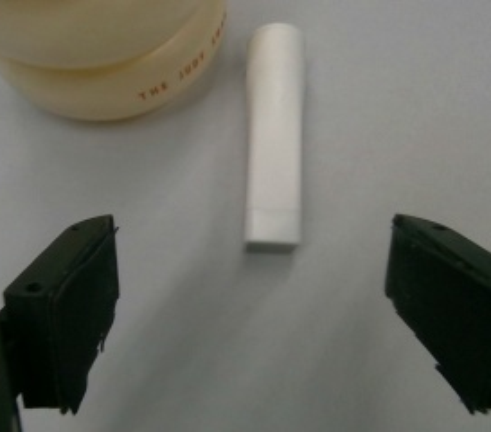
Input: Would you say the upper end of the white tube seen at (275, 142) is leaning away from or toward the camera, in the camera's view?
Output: Away
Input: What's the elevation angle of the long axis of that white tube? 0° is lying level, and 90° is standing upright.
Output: 2 degrees
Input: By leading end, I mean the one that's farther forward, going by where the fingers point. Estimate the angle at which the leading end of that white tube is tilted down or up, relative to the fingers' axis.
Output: Up by 56 degrees
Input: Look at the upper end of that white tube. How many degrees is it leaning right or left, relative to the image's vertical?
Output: 0 degrees
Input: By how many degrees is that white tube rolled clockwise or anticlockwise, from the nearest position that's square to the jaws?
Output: Clockwise by 3 degrees
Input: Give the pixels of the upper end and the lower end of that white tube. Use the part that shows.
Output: (275, 24) and (275, 250)
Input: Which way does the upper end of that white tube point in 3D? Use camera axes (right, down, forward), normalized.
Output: x=0.02, y=-0.96, z=0.28
